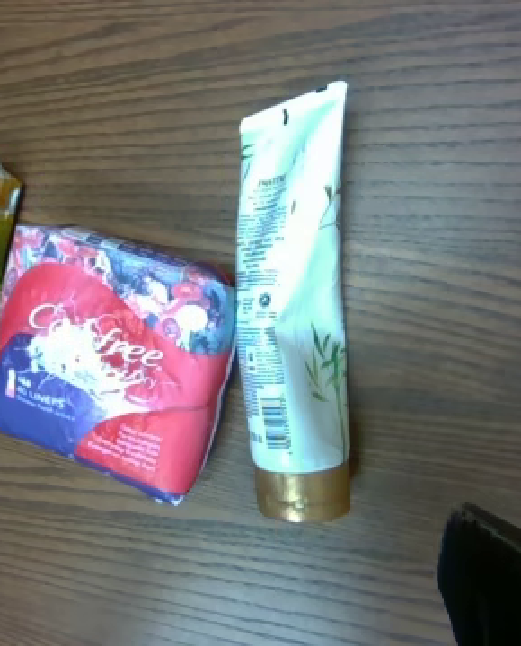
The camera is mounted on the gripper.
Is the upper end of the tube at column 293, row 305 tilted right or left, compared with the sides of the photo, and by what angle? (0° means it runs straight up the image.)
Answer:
2° left
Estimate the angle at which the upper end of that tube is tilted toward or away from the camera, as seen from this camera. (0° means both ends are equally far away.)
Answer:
2° away
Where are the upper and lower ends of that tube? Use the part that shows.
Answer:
column 284, row 87 and column 300, row 521
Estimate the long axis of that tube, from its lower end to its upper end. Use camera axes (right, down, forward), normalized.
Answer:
(-0.03, -1.00, 0.01)
